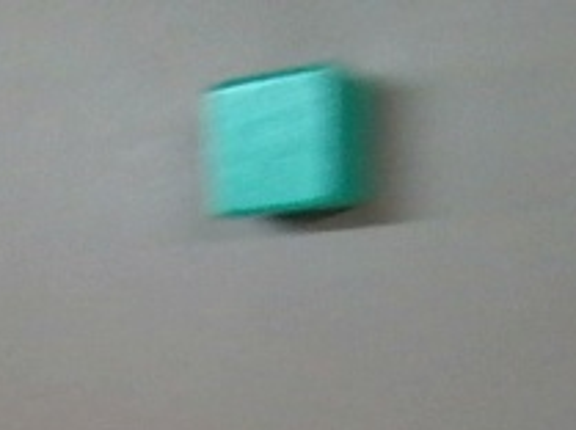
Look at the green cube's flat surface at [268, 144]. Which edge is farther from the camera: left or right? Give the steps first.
Normal (right, down, forward): (-0.33, -0.03, -0.94)
Result: The left edge
